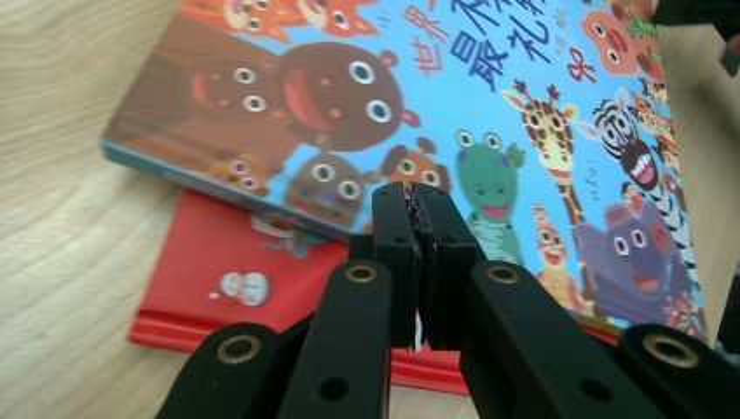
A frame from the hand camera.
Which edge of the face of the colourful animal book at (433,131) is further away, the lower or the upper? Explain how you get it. Normal (right, down, forward): x=0.39, y=-0.30, z=-0.87
Result: The upper edge
